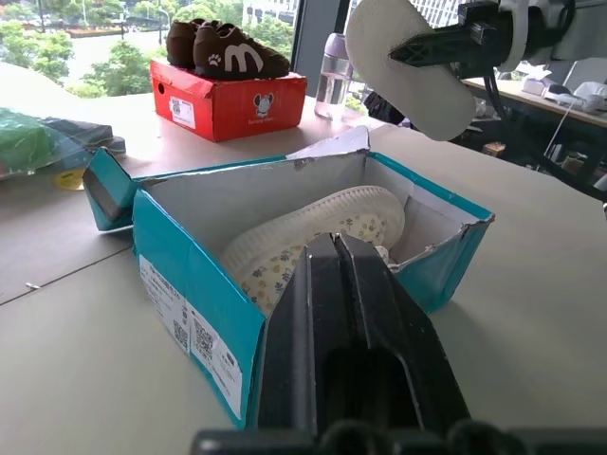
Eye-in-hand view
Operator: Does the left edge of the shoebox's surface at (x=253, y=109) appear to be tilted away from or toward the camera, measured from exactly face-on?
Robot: toward
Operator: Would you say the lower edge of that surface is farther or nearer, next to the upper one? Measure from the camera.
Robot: farther
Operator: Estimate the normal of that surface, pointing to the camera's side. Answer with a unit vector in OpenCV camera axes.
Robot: x=0.77, y=0.39, z=-0.51
